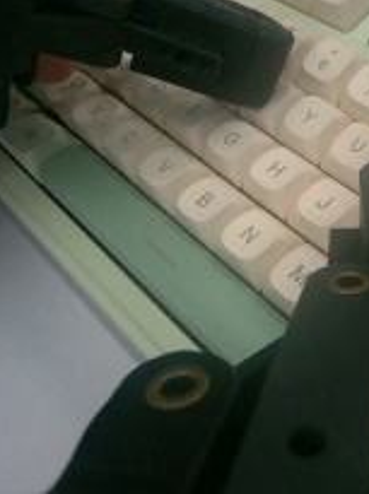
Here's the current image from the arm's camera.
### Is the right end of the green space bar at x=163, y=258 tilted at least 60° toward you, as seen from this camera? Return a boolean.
False

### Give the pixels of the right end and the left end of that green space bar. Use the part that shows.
x=264, y=352 and x=53, y=154

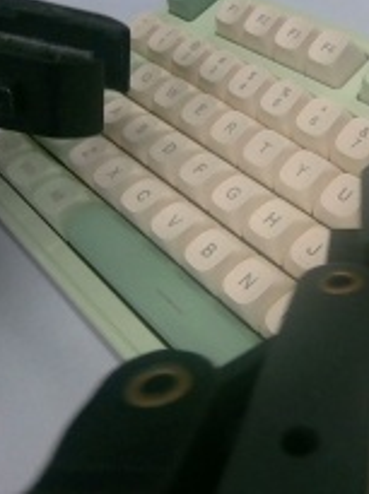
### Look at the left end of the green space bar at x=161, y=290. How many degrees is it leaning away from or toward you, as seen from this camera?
Away by 44°.

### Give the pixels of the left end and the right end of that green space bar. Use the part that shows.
x=74, y=215 and x=242, y=360

